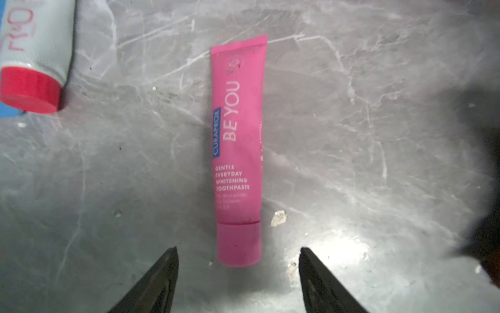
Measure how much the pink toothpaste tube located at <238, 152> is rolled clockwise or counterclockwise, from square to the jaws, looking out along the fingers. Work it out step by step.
Ends: upper <237, 34>; lower <238, 267>
Axis, lower to upper (right, down, forward): x=-0.01, y=-0.99, z=0.12
Fingers: x=-0.03, y=-0.45, z=0.89
Result: 0 degrees

